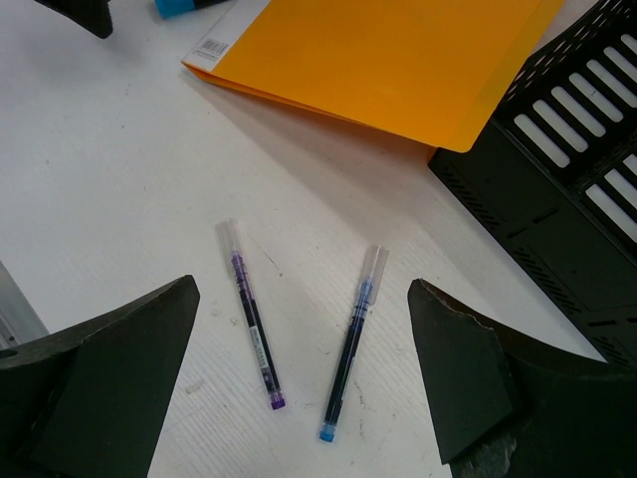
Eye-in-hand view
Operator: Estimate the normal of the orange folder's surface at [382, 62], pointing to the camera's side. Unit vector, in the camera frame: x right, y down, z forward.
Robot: [-0.24, -0.46, -0.85]
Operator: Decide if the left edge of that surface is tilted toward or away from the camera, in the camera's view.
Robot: Away
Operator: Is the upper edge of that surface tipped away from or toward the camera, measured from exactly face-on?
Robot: Away
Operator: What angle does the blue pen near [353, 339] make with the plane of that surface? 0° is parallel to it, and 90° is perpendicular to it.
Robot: 4 degrees
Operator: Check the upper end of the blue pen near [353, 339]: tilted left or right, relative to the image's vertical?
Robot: Right
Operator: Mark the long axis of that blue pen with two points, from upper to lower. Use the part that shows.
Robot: [379, 246] and [324, 440]
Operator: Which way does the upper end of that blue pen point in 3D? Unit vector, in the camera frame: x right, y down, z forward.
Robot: [0.30, -0.90, 0.32]
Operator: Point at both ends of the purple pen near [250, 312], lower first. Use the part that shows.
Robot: [279, 408] and [224, 220]
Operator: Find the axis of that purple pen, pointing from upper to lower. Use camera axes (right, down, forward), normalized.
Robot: [0.33, 0.89, -0.32]
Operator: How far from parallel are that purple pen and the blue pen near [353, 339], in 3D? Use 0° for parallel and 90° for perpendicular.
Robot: 37 degrees
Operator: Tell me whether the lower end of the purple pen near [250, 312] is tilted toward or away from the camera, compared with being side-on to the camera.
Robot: Toward
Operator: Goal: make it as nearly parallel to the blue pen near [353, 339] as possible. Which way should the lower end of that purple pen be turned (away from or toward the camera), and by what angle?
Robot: Turn it away from the camera by 6 degrees
